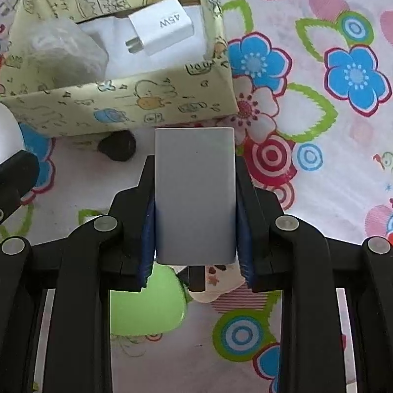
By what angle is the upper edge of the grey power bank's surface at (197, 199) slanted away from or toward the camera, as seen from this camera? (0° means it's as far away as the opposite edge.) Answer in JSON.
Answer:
{"direction": "toward", "degrees": 7}
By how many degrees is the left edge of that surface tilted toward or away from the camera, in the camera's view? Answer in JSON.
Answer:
{"direction": "away", "degrees": 1}
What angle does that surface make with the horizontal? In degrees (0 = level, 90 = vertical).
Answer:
13°.
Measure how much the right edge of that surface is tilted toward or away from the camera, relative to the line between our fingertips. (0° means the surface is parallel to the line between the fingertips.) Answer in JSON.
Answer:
{"direction": "toward", "degrees": 1}
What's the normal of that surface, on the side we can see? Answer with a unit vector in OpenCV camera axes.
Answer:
x=-0.01, y=0.10, z=-0.99
